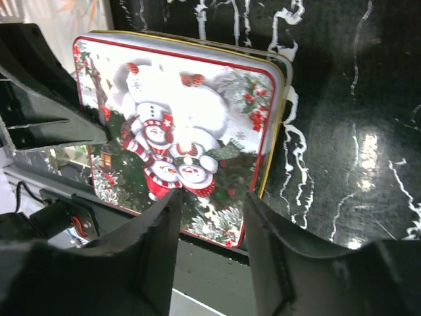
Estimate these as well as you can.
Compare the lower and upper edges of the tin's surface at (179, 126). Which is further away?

the lower edge

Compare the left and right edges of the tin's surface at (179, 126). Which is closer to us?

the right edge

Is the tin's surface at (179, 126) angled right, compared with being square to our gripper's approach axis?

no

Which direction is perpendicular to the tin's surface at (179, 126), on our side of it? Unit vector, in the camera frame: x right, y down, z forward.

(-0.41, 0.42, -0.81)

